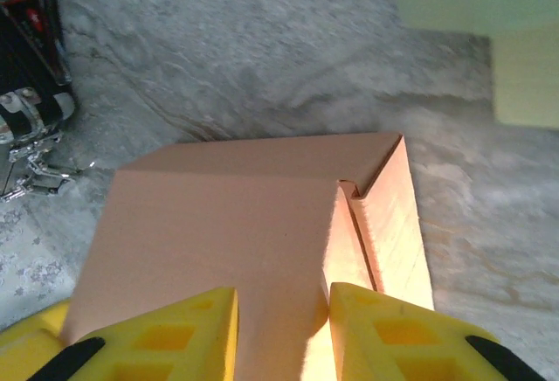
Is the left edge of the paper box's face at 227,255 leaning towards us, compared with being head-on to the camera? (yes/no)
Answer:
No
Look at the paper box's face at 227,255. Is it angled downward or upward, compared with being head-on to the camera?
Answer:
Upward
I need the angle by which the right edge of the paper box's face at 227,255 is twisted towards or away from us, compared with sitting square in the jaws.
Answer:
36° towards us
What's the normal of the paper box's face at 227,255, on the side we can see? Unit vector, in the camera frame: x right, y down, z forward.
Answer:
x=-0.60, y=-0.29, z=-0.74
